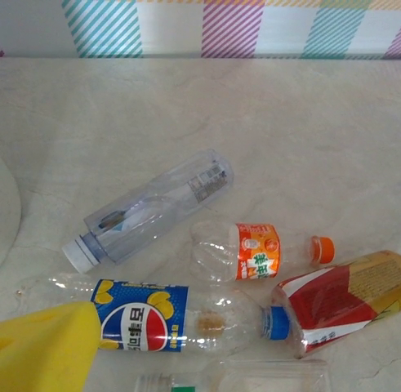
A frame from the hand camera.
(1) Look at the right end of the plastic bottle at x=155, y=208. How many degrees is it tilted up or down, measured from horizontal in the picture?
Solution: up by 33 degrees
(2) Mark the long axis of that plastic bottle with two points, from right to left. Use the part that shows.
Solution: x=228, y=161 and x=71, y=262
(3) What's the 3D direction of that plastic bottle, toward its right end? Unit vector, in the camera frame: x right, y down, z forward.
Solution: x=0.81, y=-0.54, z=0.21
